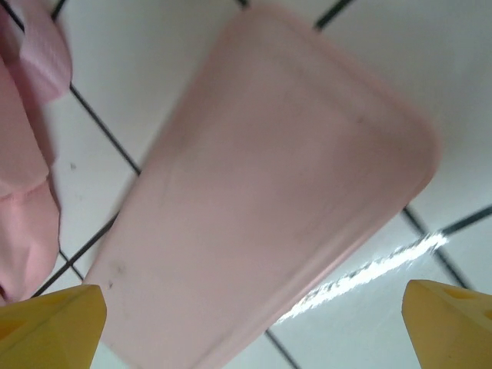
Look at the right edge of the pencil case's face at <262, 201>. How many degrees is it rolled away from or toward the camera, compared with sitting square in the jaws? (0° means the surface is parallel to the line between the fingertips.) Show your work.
Normal (right, down, forward): x=-0.32, y=0.27, z=-0.91
Line between the fingertips: x=1.00, y=-0.02, z=-0.01
Result: 18 deg toward
